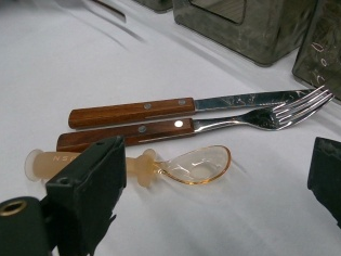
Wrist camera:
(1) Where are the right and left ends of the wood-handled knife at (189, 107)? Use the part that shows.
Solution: (309, 94) and (68, 120)
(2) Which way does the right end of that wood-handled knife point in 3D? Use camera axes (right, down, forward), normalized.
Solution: x=0.99, y=-0.12, z=0.01
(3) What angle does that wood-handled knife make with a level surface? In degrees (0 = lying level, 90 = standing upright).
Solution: 3 degrees.
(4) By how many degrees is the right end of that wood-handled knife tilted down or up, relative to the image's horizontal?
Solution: 6 degrees up.
